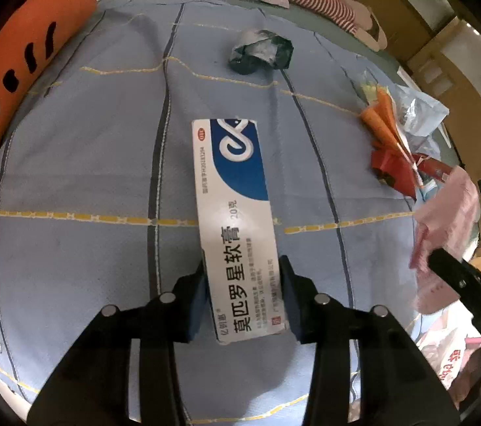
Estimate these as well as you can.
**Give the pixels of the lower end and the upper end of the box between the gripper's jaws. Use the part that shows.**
(255, 340) and (220, 116)

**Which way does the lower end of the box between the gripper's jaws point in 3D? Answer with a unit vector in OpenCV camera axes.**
[0.15, 0.98, -0.15]

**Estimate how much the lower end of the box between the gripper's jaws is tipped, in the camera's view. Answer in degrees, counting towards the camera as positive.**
6

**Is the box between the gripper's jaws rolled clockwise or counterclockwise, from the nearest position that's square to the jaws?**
counterclockwise

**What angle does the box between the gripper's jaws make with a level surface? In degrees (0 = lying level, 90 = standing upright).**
4°

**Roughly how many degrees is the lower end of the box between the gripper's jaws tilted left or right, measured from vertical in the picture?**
right by 9°

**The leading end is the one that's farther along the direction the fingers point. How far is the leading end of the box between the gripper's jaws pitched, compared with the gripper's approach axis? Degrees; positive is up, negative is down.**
66

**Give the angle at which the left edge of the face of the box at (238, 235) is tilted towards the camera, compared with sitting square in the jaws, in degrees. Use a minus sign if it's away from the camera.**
10

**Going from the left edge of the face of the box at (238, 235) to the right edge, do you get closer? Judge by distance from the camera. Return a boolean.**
false

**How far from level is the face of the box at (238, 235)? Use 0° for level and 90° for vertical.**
9°

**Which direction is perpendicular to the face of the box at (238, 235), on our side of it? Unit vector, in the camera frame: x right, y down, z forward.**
[0.17, -0.17, -0.97]

